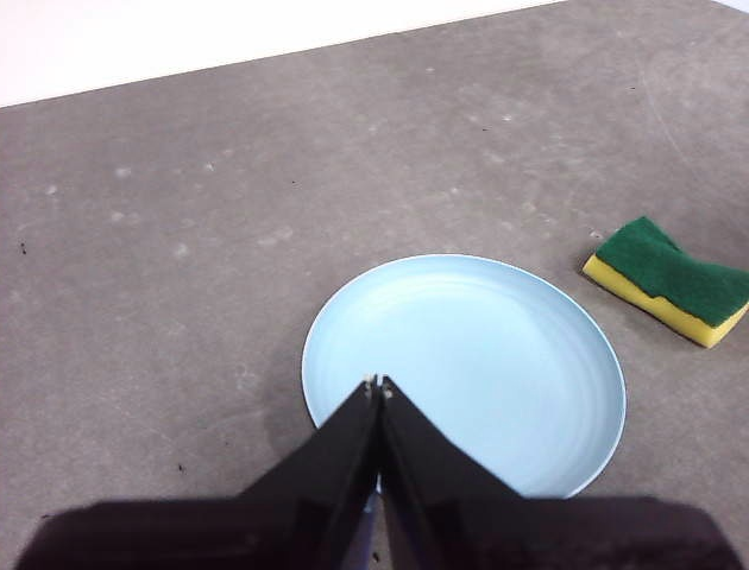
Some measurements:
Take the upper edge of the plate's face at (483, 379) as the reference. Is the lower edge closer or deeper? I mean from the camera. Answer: closer
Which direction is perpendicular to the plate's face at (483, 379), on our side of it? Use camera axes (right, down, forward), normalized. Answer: x=0.00, y=-0.70, z=-0.72
